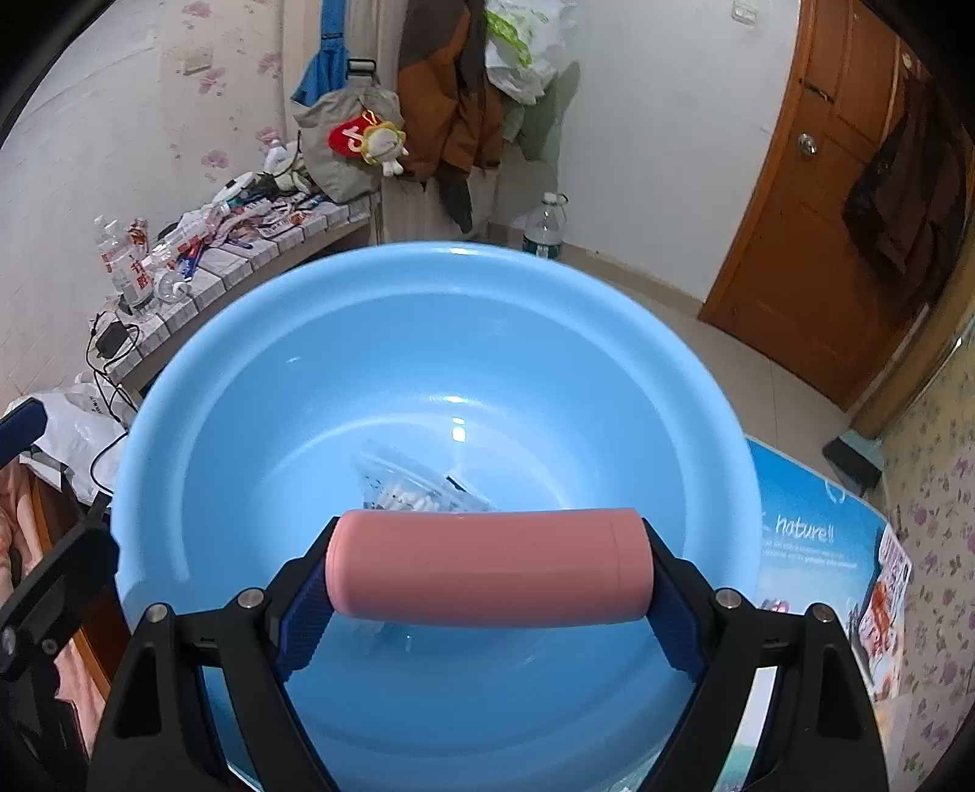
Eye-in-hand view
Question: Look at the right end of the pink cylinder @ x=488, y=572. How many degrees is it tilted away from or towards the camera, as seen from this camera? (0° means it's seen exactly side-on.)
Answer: towards the camera by 3 degrees

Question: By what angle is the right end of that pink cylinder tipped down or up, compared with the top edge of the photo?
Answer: down by 1 degree

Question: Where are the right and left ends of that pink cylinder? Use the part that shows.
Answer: x=652, y=565 and x=325, y=558

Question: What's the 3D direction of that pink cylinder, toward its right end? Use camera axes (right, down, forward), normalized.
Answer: [1.00, 0.00, -0.05]

